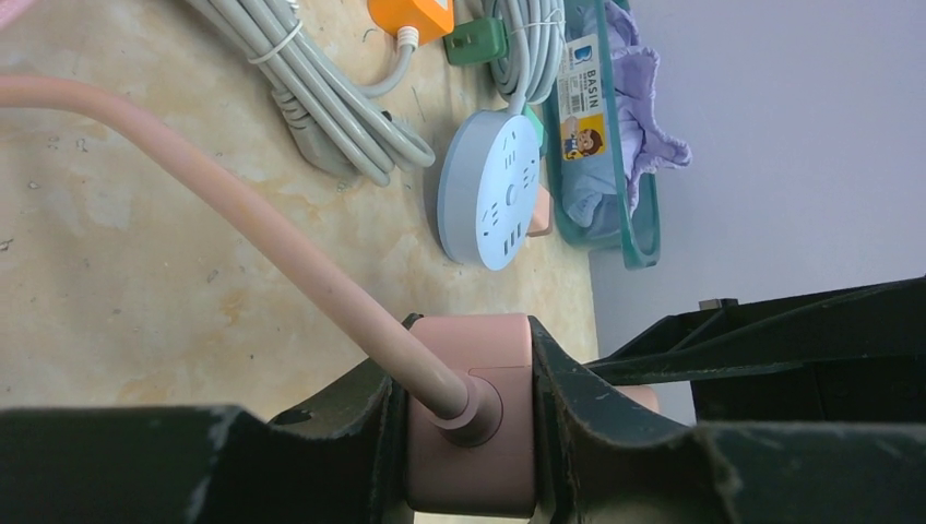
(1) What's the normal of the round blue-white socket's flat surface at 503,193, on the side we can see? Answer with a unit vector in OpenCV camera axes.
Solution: [0.88, 0.21, -0.43]
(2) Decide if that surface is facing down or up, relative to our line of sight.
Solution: Down
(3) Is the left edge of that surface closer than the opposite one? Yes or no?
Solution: Yes
